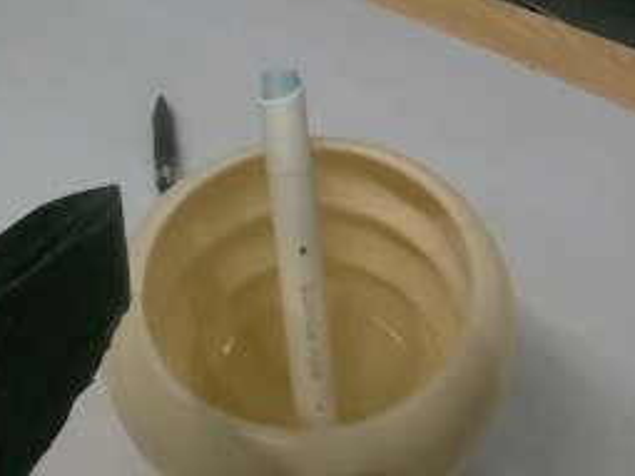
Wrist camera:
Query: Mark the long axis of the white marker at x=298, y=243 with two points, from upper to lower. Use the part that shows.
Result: x=277, y=72 and x=320, y=425
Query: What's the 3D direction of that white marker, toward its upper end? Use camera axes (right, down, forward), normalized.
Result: (-0.11, -0.97, -0.22)
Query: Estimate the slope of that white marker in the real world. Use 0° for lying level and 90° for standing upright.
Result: 48 deg
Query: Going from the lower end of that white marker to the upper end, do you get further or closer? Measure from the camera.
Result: closer
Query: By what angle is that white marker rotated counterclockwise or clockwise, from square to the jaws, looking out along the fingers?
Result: CCW by 7 deg
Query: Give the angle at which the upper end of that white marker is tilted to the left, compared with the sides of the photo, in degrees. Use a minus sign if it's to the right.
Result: 7
